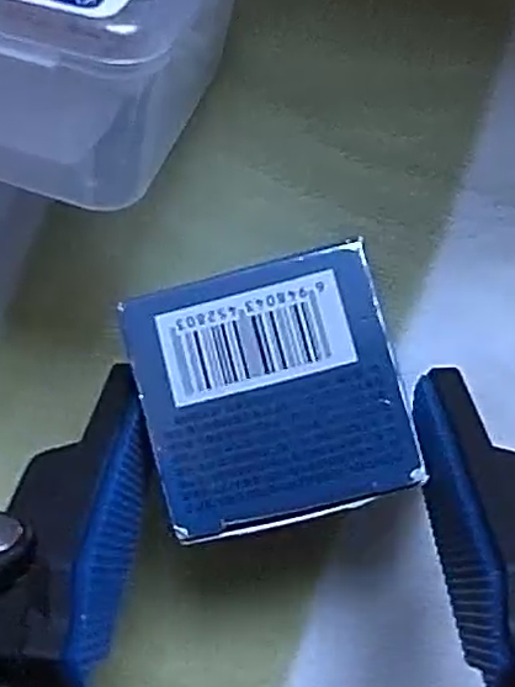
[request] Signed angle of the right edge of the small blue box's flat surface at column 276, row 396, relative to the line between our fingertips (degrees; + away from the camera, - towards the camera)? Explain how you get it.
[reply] Normal (right, down, forward): x=-0.06, y=-0.09, z=-0.99
Line between the fingertips: x=1.00, y=0.01, z=-0.03
Result: -2
